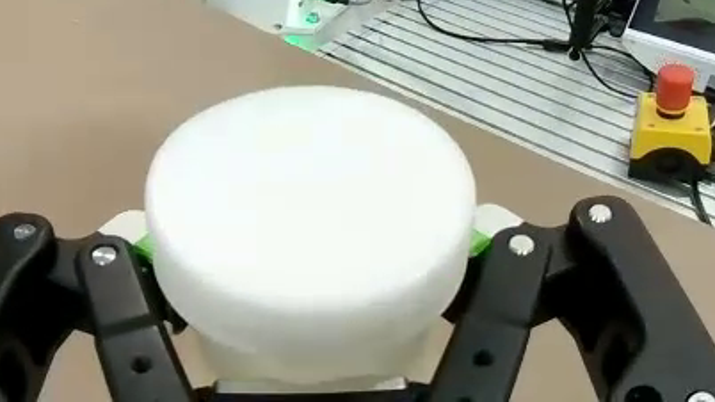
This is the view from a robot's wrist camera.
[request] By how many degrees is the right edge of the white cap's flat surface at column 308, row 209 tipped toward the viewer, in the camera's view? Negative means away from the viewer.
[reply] 3
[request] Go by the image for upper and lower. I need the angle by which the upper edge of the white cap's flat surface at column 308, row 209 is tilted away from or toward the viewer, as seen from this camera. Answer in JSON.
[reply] {"direction": "away", "degrees": 42}
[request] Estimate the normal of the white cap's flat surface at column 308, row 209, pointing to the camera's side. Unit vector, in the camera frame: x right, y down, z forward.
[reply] [0.01, -0.68, -0.73]
